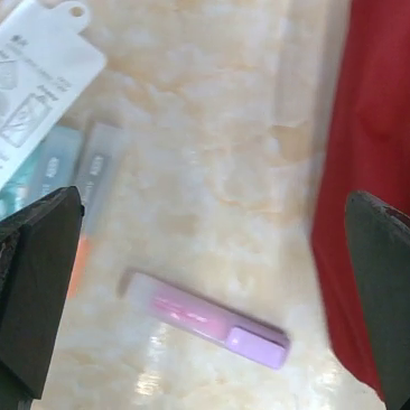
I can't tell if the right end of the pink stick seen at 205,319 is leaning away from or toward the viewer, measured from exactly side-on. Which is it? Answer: away
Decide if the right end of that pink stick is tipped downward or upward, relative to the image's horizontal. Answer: down
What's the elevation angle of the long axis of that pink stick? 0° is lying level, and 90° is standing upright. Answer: 2°
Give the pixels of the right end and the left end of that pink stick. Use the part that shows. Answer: 286,356 and 126,283
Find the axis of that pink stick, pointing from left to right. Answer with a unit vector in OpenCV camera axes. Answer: [0.90, 0.42, 0.08]
